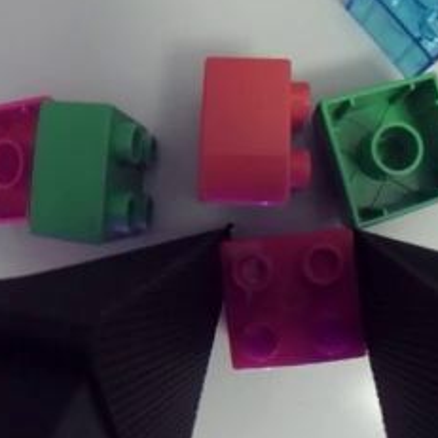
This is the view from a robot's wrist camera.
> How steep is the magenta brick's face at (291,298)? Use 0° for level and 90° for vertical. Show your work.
Normal (right, down, forward): (-0.18, 0.00, -0.98)
Up: (-0.10, 0.03, -0.99)
Result: 5°.
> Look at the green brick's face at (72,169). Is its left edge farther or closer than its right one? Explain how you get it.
Normal (right, down, forward): (-0.10, 0.03, -0.99)
Result: Farther.
